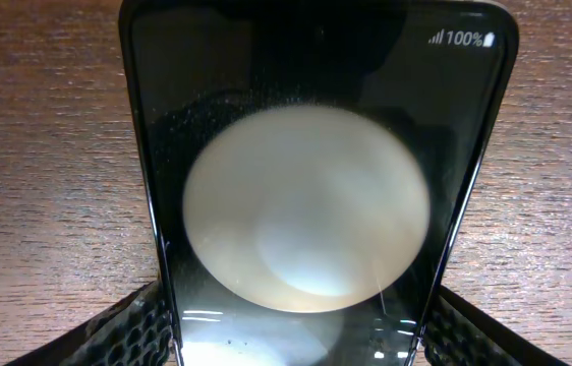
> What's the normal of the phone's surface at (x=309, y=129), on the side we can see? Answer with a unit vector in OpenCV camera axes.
x=-0.05, y=0.34, z=-0.94
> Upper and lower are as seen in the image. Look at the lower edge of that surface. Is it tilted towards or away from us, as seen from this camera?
away
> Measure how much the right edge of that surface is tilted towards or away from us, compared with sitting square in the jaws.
0°
